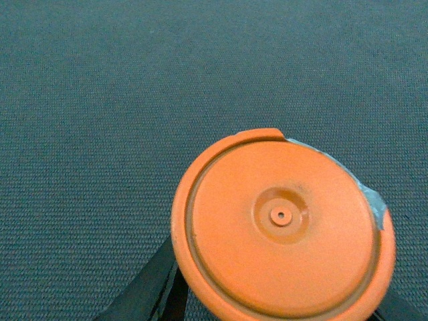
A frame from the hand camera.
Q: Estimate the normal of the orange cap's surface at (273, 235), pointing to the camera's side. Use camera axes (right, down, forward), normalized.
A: (-0.02, -0.40, -0.92)
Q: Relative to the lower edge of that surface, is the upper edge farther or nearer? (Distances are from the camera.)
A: Farther.
